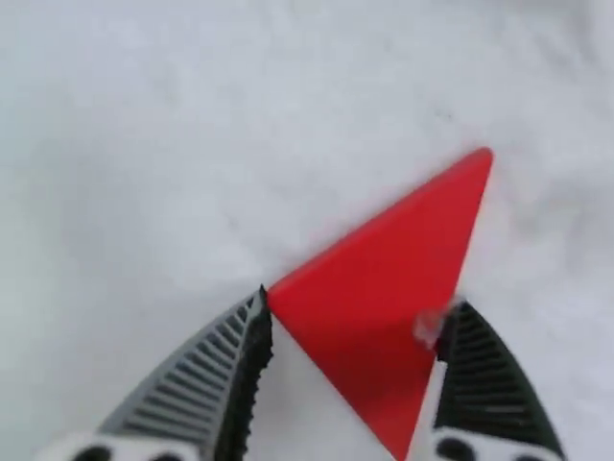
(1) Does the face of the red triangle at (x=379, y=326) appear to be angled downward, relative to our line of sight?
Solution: yep
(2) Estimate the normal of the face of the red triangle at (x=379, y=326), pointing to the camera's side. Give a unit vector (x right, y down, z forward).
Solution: [-0.04, 0.33, -0.94]
